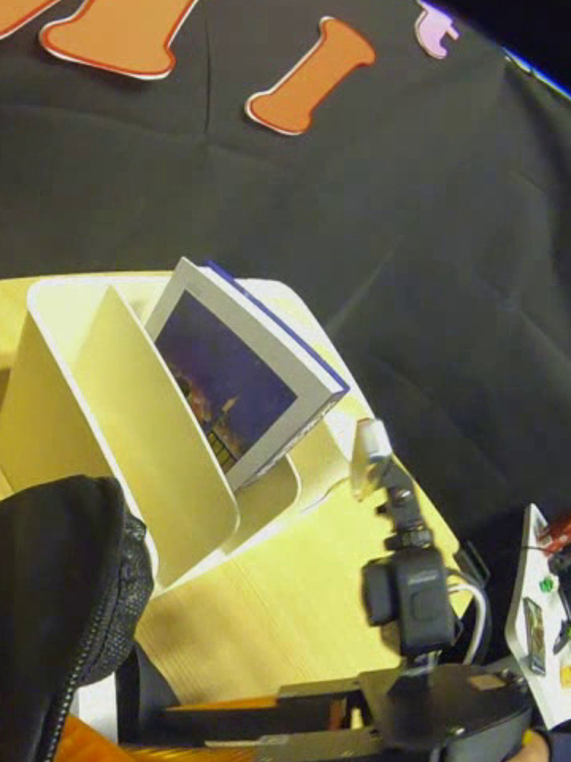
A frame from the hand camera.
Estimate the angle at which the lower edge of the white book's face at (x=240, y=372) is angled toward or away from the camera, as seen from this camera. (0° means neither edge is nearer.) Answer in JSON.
{"direction": "away", "degrees": 6}
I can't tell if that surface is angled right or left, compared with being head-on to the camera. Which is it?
left
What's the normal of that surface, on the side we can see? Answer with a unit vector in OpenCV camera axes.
(-0.49, 0.10, -0.87)
